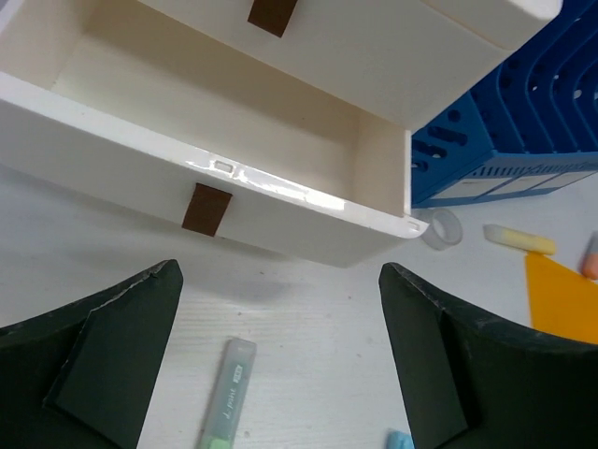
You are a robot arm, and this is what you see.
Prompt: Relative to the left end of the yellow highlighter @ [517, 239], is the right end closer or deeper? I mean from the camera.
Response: deeper

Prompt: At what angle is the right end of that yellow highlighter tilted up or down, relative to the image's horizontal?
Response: down by 14°

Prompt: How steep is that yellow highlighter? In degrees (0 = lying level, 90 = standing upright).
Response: 4°

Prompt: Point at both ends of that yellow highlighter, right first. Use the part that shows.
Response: [556, 249] and [482, 231]

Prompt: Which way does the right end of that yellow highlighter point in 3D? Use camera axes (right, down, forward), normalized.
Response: x=0.94, y=0.20, z=0.28

